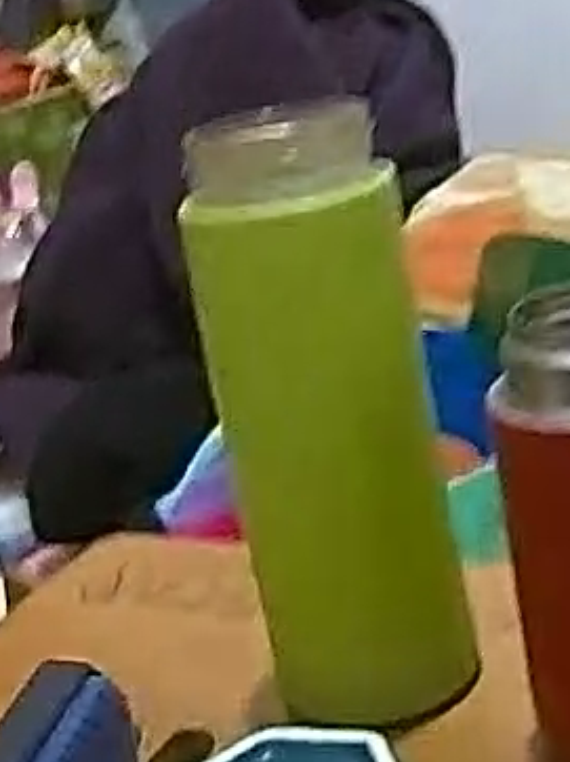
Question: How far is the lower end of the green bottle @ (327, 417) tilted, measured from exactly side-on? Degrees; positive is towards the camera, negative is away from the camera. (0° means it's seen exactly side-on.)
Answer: -20

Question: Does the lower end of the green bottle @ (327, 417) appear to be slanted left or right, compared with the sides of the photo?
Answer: right

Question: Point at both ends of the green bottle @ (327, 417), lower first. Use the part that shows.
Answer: (397, 723) and (267, 109)

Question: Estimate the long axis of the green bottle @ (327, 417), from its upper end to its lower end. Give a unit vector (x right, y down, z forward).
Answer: (0.20, 0.94, 0.29)

